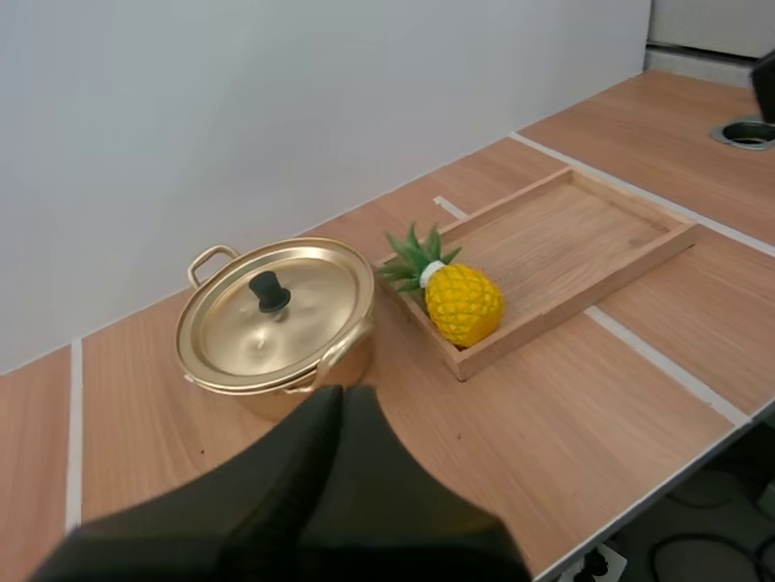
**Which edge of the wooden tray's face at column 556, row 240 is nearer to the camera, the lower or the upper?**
the lower edge

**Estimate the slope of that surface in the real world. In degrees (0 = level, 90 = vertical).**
0 deg

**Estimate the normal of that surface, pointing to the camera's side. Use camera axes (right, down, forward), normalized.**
(-0.21, -0.71, -0.67)

